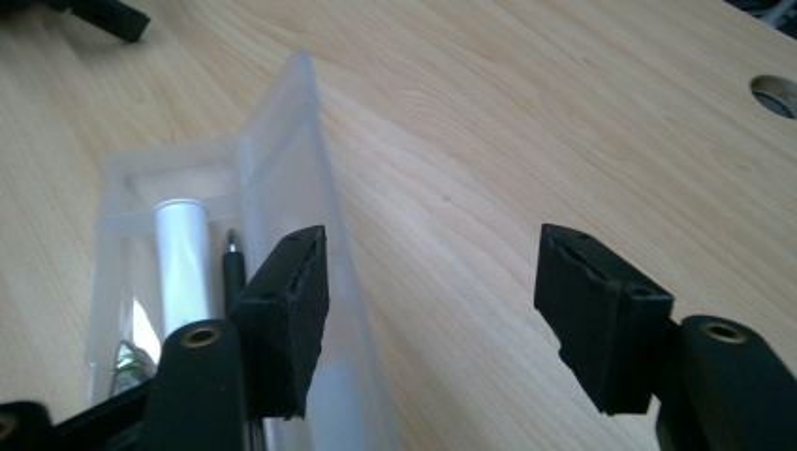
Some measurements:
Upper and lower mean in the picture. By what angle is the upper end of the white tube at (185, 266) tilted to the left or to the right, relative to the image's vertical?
5° to the left
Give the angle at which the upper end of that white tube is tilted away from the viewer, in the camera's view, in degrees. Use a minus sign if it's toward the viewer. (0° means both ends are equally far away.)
24
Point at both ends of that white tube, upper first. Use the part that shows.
(179, 199) and (190, 334)
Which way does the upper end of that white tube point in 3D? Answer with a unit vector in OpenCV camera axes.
x=-0.28, y=-0.87, z=0.39
